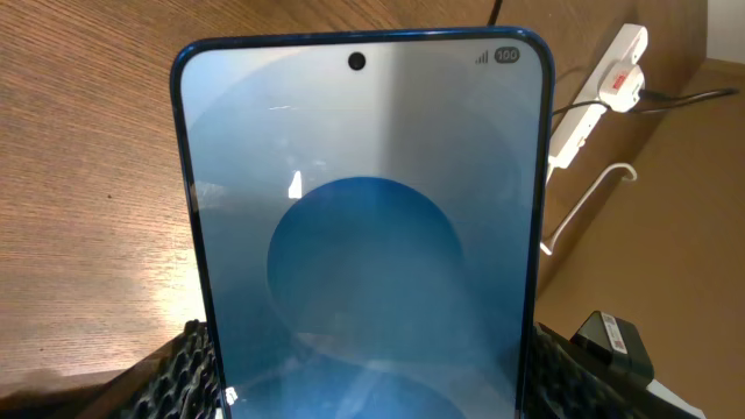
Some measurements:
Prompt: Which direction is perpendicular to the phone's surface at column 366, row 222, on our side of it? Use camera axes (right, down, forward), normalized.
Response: (-0.02, 0.25, -0.97)

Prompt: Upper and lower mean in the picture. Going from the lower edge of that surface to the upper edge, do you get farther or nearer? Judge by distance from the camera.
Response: nearer

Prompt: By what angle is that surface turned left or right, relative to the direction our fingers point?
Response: 1 degree left

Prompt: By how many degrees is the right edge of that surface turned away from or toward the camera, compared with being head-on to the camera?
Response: 2 degrees toward

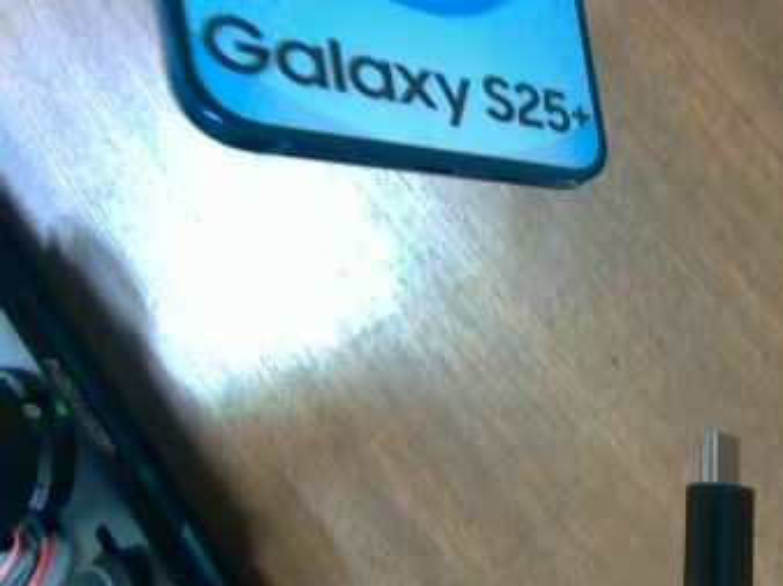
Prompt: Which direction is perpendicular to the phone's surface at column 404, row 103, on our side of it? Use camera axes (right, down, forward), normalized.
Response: (0.35, -0.24, -0.91)

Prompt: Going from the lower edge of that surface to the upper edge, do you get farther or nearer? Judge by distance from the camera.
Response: farther

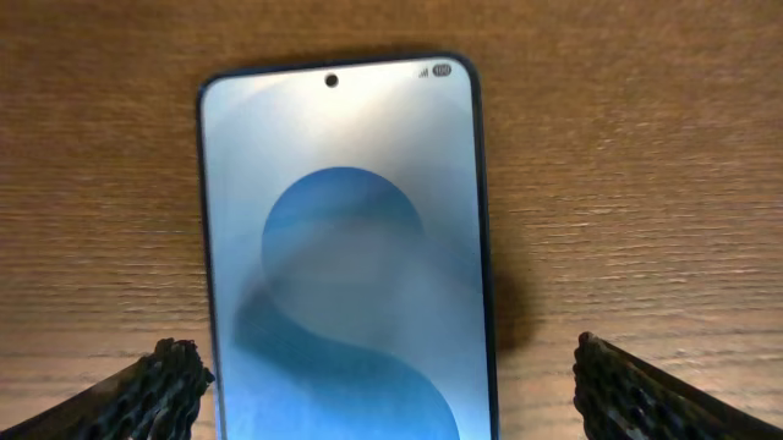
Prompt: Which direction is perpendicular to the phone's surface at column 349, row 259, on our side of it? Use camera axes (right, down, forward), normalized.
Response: (-0.05, 0.01, -1.00)

